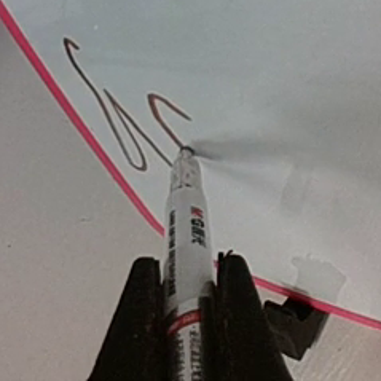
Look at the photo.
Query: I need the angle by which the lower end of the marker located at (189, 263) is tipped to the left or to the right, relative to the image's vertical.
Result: 0°.
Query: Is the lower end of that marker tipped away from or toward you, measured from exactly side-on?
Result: Toward me.
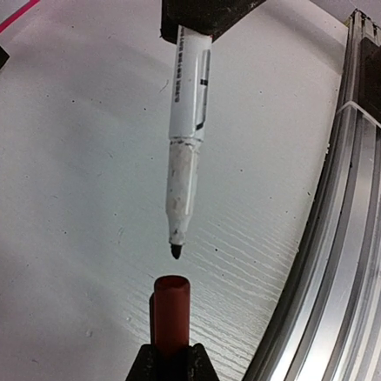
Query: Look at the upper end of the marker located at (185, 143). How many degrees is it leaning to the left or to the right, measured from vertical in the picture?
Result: 5° to the right.
